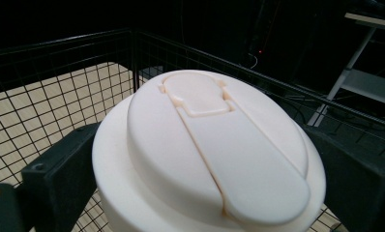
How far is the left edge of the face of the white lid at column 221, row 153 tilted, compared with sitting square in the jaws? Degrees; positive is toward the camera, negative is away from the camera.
6
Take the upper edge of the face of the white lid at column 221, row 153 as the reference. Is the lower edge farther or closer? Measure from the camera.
Closer
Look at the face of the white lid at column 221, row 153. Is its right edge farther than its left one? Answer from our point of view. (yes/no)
Yes
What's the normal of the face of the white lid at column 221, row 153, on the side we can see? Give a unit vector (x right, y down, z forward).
(0.15, -0.73, -0.66)
